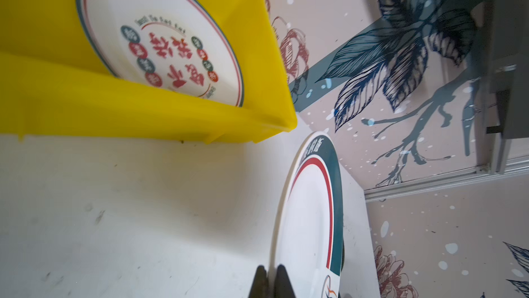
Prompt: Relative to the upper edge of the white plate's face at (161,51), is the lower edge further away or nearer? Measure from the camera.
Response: Nearer

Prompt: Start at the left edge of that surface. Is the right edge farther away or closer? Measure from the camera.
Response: Farther away

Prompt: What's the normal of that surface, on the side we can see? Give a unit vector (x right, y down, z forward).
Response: [0.72, -0.33, -0.61]

